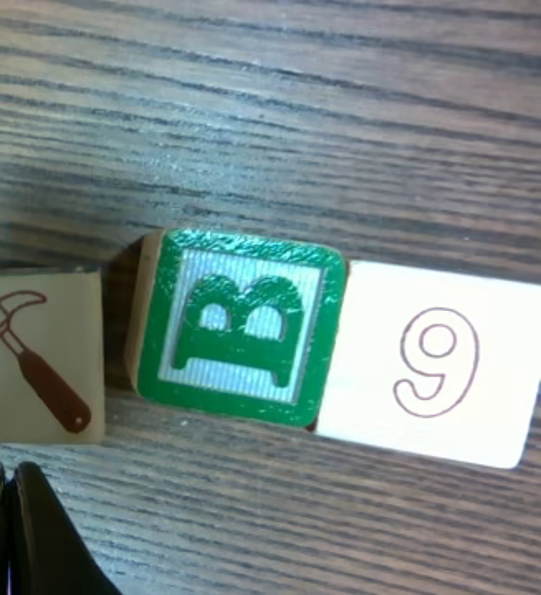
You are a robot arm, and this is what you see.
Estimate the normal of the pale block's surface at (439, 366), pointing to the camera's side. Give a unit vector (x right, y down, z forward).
[0.31, 0.09, -0.95]

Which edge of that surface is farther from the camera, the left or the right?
right

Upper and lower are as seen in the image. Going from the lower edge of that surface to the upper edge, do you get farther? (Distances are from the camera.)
nope

